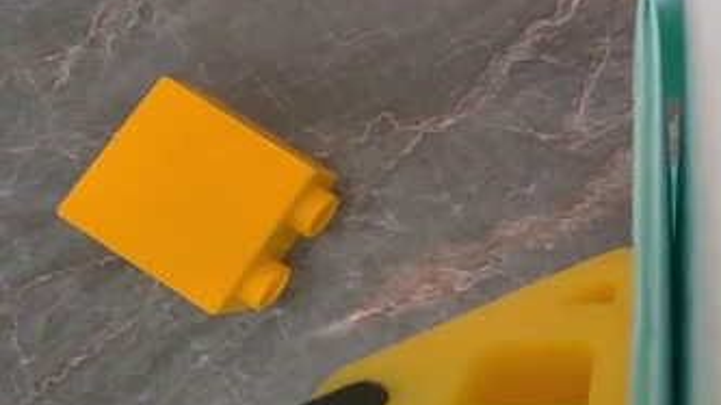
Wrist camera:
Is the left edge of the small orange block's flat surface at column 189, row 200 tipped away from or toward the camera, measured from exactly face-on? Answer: away from the camera
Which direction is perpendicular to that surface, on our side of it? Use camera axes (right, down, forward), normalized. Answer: x=-0.28, y=-0.06, z=-0.96
